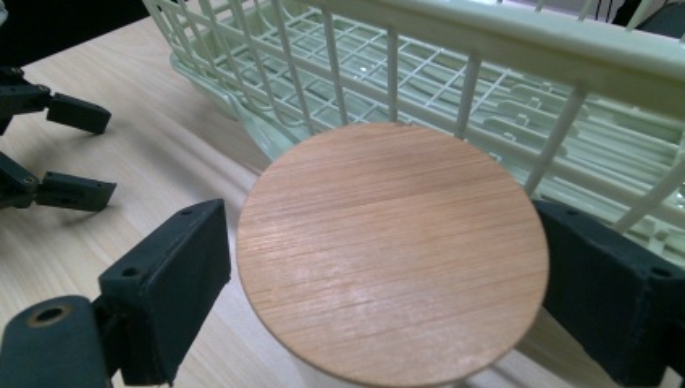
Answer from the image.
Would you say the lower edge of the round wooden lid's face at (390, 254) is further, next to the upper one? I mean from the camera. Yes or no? No.
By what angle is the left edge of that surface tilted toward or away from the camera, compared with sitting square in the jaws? 3 deg away.
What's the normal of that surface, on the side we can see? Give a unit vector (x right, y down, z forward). [-0.04, -0.65, -0.76]
